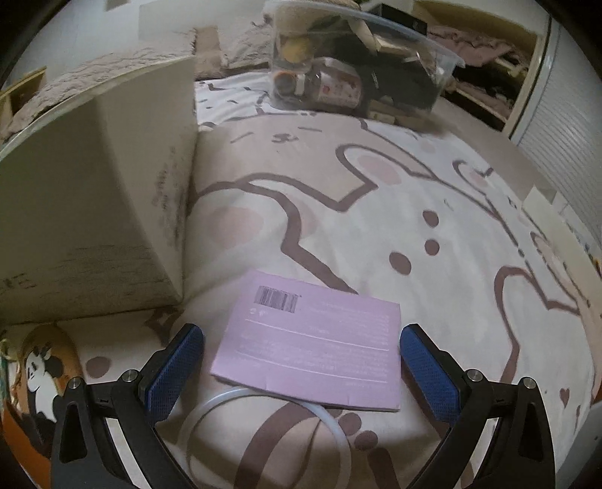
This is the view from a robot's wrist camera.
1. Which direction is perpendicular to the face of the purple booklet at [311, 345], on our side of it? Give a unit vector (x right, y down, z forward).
(0.12, -0.66, -0.74)
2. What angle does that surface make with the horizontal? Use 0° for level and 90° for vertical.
2°
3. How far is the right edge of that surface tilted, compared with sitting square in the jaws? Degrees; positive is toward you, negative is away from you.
-7
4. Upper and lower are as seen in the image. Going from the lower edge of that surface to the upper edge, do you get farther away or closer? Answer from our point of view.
farther away
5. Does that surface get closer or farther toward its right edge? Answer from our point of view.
farther
